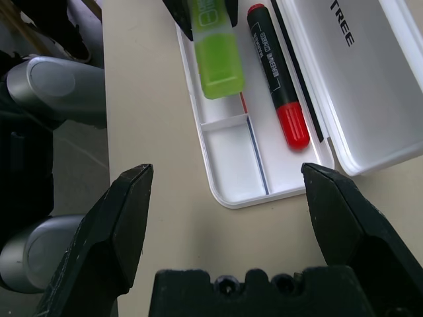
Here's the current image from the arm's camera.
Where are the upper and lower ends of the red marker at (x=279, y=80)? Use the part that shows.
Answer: (x=255, y=5) and (x=300, y=150)
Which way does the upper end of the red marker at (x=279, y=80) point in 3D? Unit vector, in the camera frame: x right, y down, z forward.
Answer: x=-0.20, y=-0.95, z=0.26
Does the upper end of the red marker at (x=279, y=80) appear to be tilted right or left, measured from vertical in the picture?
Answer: left
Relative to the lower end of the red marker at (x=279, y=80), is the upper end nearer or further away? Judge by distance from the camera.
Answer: further away
